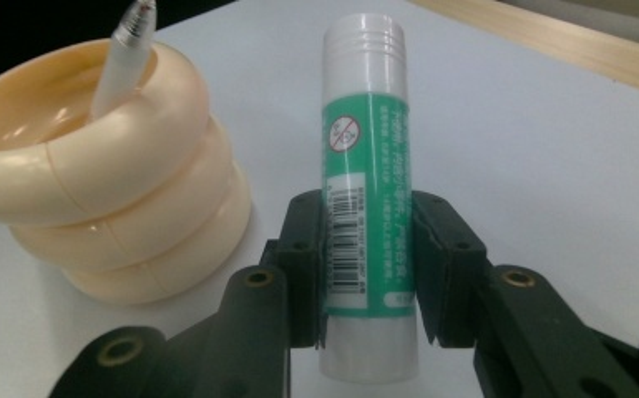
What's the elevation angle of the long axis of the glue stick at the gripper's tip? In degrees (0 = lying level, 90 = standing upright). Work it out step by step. Ends: upper x=360, y=14; lower x=372, y=381
Axis, lower to upper (right, down, forward): [-0.01, -0.99, 0.17]
Up: [-0.16, -0.65, -0.75]
Result: 31 degrees.
